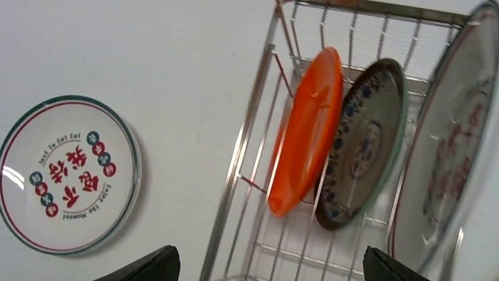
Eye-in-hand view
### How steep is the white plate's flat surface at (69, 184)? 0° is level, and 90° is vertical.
2°

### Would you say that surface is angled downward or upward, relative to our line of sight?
upward

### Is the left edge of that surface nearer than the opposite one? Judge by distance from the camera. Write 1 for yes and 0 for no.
0

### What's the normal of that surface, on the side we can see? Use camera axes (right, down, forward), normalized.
[-0.26, -0.26, -0.93]

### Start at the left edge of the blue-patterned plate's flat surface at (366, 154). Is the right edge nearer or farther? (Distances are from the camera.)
nearer

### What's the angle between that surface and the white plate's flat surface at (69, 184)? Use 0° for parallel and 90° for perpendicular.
66°

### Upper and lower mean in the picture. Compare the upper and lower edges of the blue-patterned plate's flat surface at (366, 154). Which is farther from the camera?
the upper edge

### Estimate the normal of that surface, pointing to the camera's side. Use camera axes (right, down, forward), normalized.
[-0.95, -0.28, -0.10]

